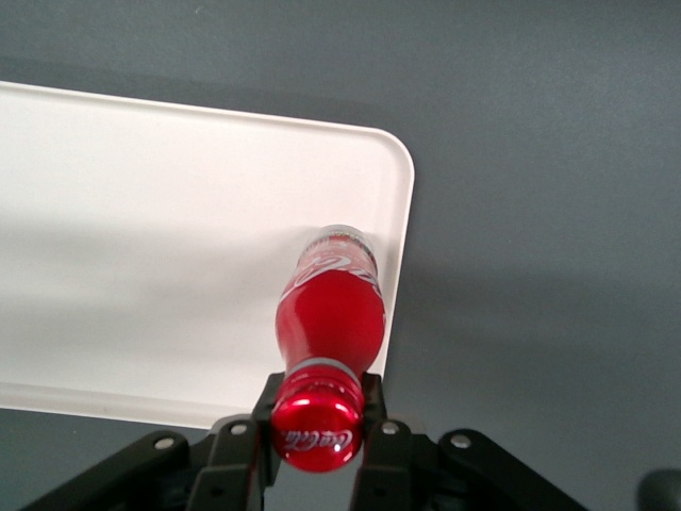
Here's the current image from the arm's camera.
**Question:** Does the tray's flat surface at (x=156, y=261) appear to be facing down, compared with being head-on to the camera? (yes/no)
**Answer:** Yes

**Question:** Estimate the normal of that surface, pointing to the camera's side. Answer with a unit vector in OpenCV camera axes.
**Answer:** x=0.00, y=0.23, z=-0.97

